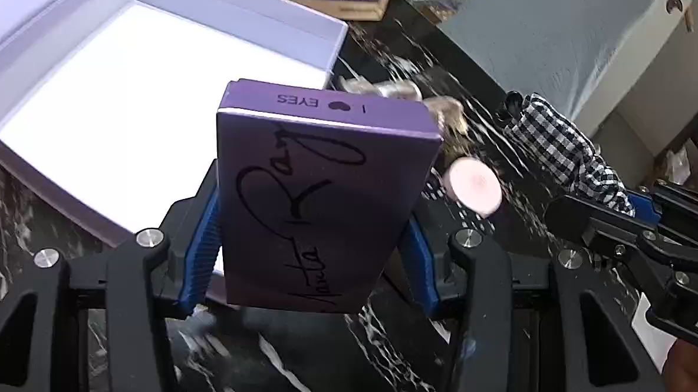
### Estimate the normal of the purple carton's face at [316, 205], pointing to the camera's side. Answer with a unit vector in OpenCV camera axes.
(0.05, 0.71, -0.70)

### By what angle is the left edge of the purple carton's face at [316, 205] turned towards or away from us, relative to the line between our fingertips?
away by 3°

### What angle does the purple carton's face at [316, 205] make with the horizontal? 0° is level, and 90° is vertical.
72°

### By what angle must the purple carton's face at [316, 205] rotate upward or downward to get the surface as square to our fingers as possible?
turn it up by 11°

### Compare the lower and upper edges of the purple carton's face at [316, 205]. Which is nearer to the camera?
upper

